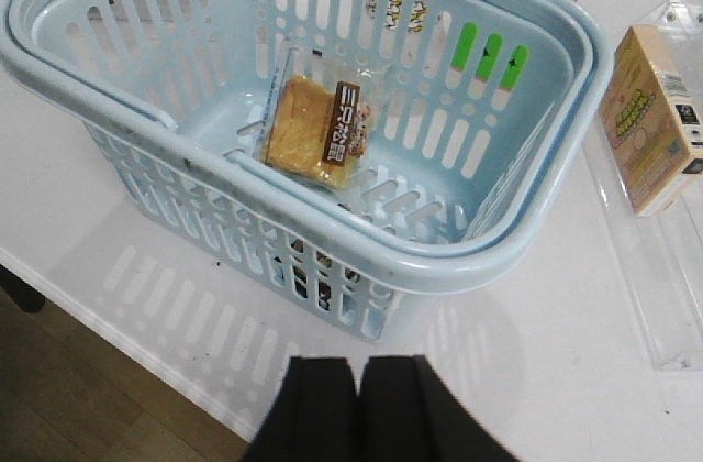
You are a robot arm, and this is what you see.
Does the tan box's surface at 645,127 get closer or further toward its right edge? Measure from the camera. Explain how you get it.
Normal (right, down, forward): (-0.99, -0.01, -0.11)
Result: closer
